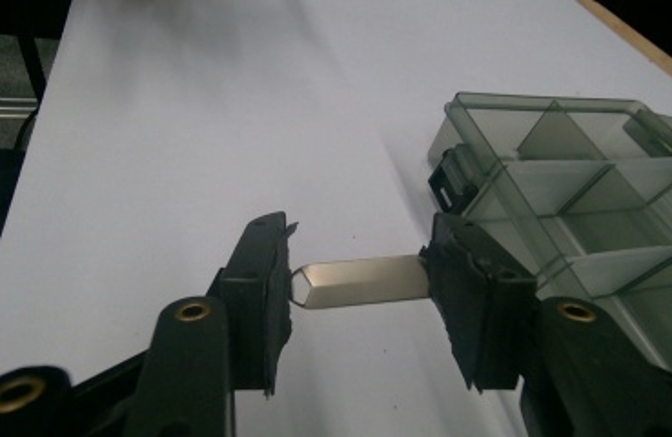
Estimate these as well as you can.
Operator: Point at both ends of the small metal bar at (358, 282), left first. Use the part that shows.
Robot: (291, 288) and (427, 276)
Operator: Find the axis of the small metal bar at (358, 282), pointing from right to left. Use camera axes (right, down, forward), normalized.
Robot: [-0.98, 0.05, -0.21]
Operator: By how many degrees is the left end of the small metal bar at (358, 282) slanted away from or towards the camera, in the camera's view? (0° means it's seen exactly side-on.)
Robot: Towards the camera by 15°
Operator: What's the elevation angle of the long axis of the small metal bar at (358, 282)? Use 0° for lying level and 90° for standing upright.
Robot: 4°
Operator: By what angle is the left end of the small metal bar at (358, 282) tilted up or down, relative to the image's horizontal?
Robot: Down by 5°
